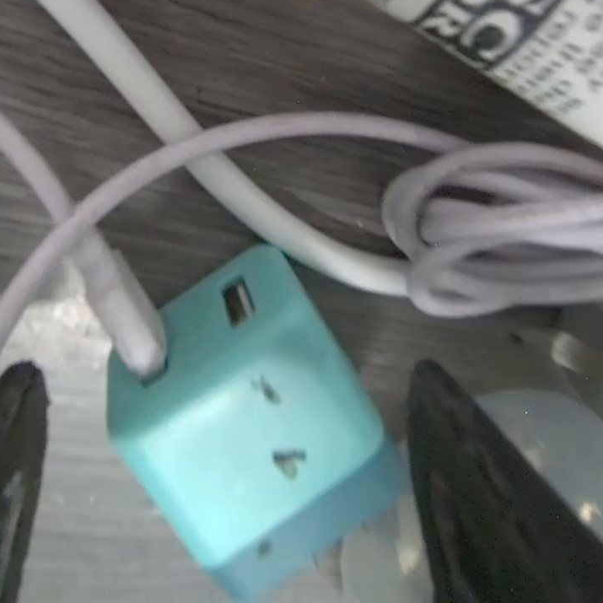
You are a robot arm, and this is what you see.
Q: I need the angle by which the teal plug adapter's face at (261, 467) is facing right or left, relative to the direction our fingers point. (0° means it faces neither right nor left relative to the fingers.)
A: 10 deg right.
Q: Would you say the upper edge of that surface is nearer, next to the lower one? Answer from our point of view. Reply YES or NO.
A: YES
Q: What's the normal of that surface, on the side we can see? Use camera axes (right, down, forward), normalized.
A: [0.29, 0.49, -0.82]
